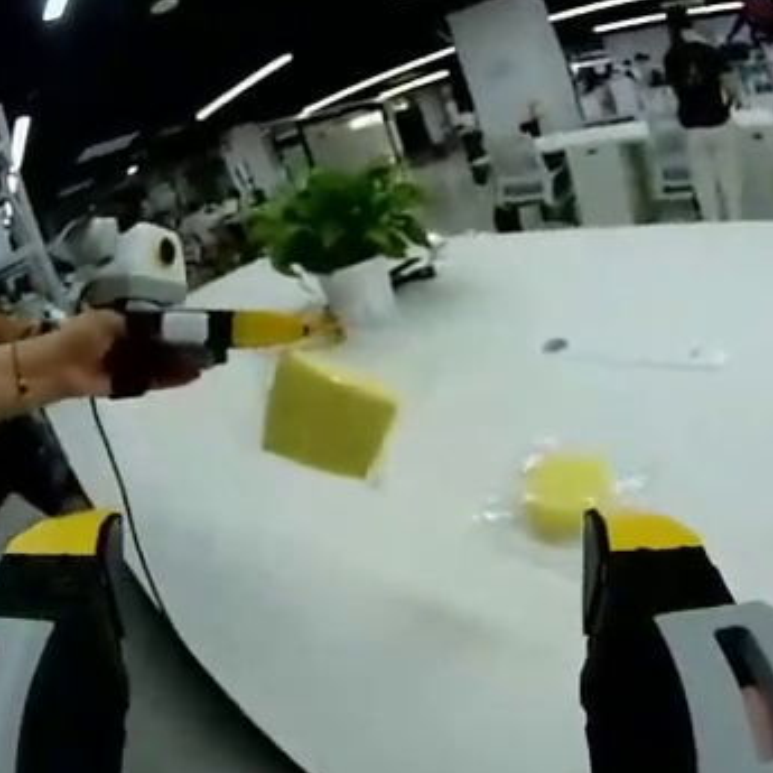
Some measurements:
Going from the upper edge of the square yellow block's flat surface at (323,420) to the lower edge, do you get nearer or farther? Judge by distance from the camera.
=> farther
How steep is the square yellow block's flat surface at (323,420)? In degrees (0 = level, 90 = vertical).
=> 66 degrees
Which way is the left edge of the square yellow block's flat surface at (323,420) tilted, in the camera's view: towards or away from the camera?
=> away
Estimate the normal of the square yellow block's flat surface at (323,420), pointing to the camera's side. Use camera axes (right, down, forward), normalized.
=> (-0.11, 0.11, -0.99)
